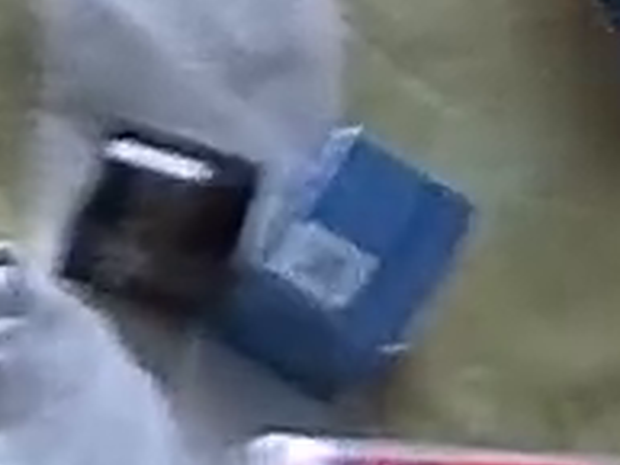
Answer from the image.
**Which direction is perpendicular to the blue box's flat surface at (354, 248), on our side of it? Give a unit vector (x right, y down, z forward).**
[0.33, -0.31, -0.89]

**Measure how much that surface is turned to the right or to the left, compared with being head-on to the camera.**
Right by 21 deg.

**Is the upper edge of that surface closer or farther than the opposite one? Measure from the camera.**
Farther.

